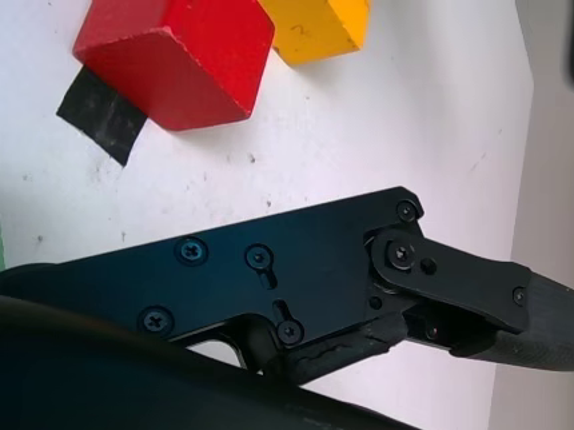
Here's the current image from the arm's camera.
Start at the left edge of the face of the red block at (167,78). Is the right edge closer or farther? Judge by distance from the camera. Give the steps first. Normal (right, down, forward): [-0.22, 0.89, -0.41]
Result: closer
